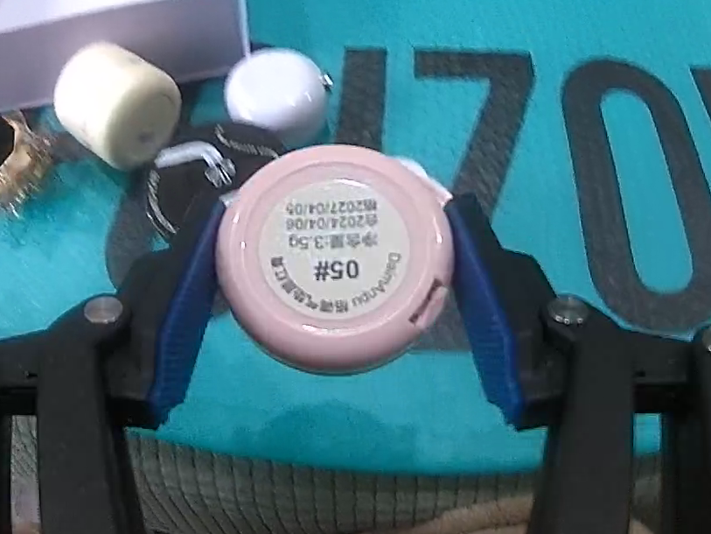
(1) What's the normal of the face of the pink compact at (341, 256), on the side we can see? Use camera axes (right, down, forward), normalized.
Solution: x=0.02, y=-0.21, z=-0.98
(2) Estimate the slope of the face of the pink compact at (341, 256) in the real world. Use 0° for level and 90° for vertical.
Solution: 10 deg
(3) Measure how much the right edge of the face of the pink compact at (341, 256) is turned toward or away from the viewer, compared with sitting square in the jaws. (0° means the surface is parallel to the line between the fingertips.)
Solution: Toward by 1 deg
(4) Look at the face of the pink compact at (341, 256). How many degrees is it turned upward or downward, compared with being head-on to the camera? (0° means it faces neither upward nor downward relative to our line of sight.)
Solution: Up by 14 deg
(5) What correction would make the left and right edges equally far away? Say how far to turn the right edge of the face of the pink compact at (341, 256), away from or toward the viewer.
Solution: 0 deg
